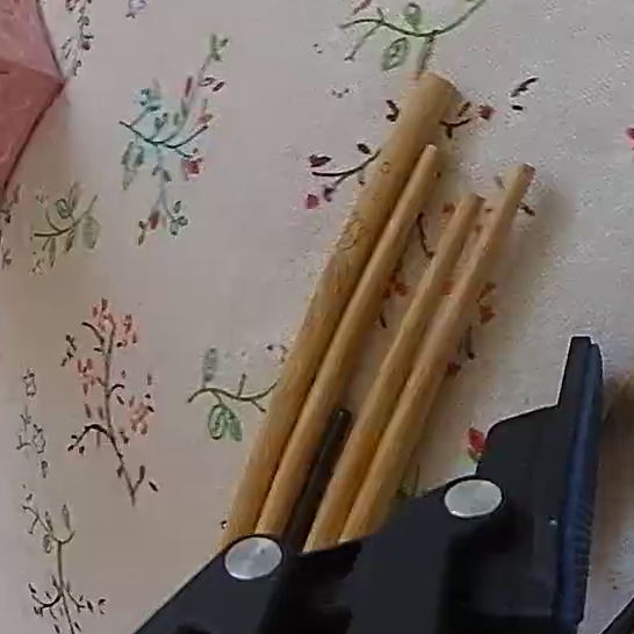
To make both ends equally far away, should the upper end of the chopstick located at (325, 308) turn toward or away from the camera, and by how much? Turn it 16° away from the camera
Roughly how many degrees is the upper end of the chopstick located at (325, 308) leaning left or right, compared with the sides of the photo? 24° right
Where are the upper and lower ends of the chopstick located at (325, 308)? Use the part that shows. (440, 77) and (232, 546)
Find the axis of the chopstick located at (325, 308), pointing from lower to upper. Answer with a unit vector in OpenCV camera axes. (0.41, -0.87, -0.26)
